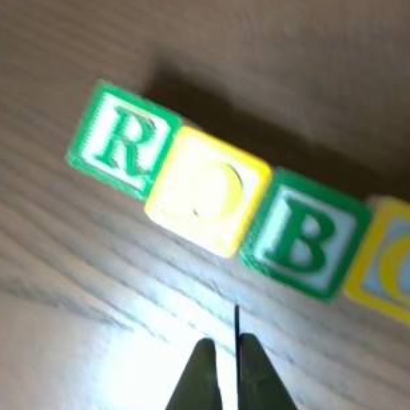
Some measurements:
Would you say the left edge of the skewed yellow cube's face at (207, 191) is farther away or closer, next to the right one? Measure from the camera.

farther away

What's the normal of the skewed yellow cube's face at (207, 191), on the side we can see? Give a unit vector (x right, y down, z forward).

(-0.24, 0.05, -0.97)

